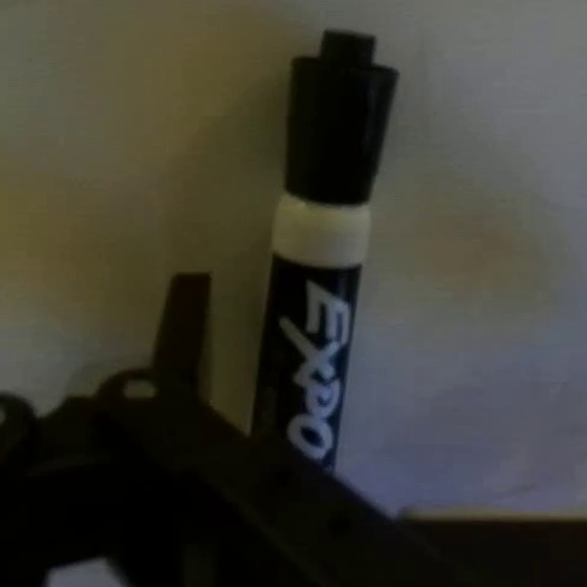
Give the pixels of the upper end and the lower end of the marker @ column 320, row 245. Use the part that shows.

column 352, row 32 and column 287, row 462

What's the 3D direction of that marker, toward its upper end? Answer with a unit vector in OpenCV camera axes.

(0.14, -0.94, -0.32)

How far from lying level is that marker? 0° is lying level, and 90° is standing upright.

2 degrees

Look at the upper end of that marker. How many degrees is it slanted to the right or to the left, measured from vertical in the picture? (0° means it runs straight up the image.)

to the right by 9 degrees

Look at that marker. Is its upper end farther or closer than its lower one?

closer

